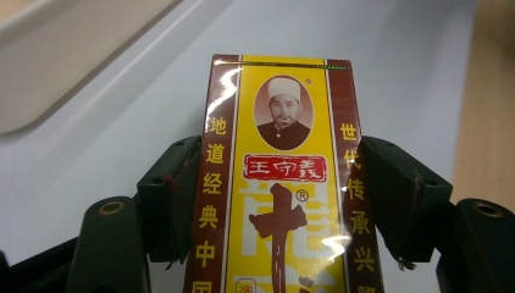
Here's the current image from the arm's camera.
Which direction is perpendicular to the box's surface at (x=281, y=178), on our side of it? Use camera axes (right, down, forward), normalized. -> (0.05, -0.41, -0.91)
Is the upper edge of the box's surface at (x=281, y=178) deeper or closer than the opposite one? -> deeper
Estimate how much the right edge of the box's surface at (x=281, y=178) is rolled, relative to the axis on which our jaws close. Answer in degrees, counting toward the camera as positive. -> -3
